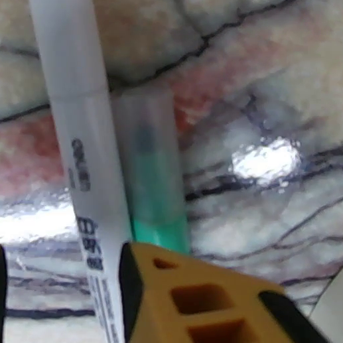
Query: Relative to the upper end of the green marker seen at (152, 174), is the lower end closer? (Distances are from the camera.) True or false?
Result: False.
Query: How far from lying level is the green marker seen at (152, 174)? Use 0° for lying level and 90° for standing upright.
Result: 5 deg.
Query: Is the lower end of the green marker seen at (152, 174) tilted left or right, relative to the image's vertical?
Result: Right.
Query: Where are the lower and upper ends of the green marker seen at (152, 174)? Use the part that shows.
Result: (163, 257) and (139, 88)
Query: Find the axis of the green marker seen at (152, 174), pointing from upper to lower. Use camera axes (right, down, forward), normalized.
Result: [0.14, 0.93, 0.34]
